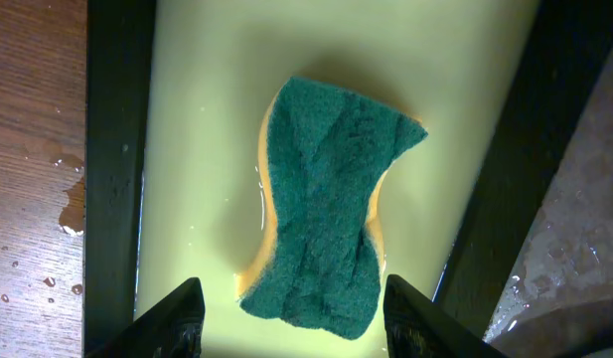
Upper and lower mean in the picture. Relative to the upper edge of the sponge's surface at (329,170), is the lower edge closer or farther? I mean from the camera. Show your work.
Normal (right, down, forward): (-0.03, 0.23, -0.97)
Result: farther

